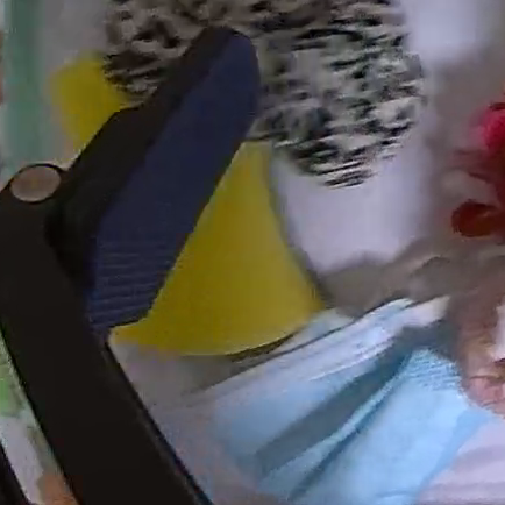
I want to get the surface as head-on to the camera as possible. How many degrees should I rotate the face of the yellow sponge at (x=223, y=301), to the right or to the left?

turn it to the right by 24 degrees

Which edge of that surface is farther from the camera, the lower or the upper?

the lower edge

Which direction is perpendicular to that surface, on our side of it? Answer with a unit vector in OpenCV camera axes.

x=-0.35, y=0.20, z=-0.91

